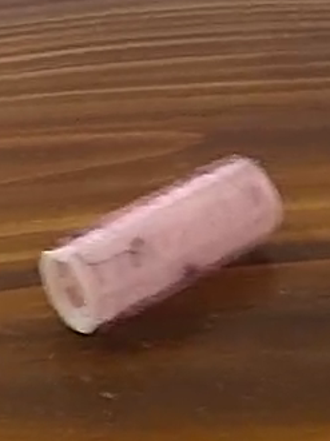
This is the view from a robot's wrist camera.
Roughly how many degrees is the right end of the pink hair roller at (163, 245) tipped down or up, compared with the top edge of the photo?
Up by 28 degrees.

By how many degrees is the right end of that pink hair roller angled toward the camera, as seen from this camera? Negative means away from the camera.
-28

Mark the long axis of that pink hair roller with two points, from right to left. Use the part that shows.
(273, 185) and (51, 304)

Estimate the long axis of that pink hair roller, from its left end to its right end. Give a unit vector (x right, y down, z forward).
x=0.78, y=-0.41, z=0.48

